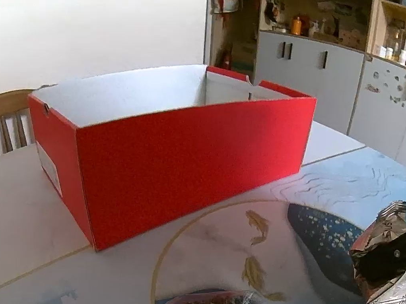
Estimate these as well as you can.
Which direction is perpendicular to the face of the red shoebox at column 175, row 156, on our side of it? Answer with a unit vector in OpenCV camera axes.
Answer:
[0.61, 0.40, -0.68]
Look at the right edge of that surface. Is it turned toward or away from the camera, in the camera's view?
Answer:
away
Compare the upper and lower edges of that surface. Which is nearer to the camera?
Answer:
upper
